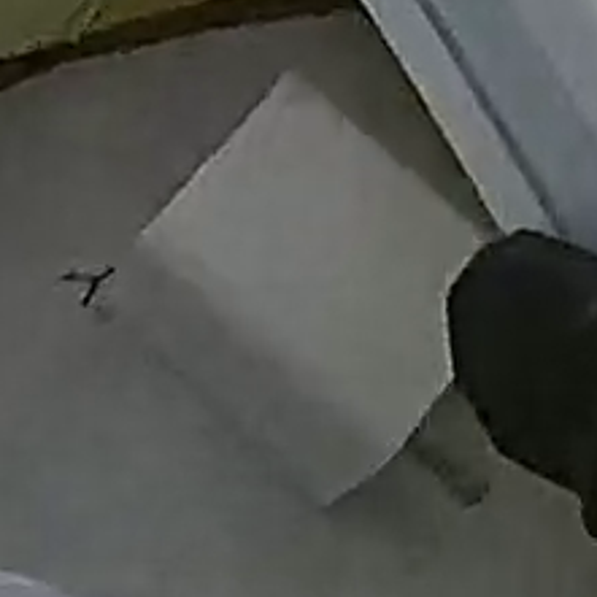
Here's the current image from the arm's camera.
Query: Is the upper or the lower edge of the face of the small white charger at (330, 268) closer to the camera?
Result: Lower
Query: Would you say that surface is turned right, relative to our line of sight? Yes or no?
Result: Yes
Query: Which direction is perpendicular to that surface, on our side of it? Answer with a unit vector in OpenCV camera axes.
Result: (0.29, -0.29, -0.91)
